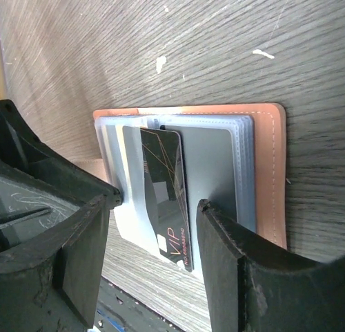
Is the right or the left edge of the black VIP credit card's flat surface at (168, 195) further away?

left

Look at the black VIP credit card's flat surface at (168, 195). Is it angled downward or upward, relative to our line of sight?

down

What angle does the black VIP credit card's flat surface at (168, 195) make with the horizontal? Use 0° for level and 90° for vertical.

1°

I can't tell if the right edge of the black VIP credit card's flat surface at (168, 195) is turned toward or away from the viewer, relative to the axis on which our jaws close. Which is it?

toward

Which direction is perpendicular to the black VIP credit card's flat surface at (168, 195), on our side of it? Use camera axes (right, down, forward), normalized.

x=-0.75, y=0.26, z=-0.60

